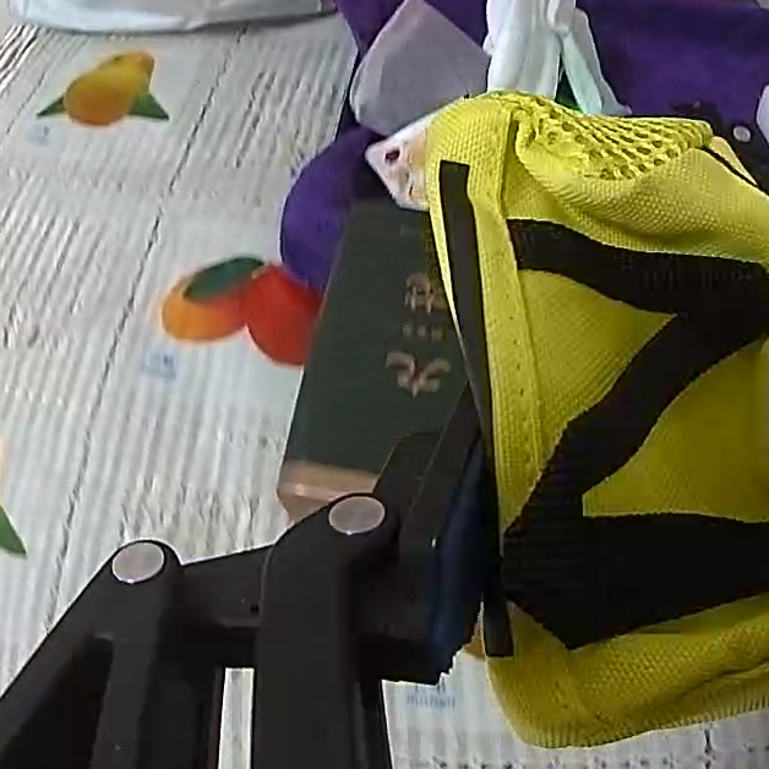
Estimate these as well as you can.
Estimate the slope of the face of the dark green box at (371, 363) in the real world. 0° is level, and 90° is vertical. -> 3 degrees
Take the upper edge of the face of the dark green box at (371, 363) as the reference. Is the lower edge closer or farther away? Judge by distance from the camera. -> closer
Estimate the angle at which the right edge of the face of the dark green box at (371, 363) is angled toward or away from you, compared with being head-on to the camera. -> 7 degrees toward
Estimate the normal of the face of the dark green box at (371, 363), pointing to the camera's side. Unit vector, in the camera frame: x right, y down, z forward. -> [-0.09, -0.46, -0.88]
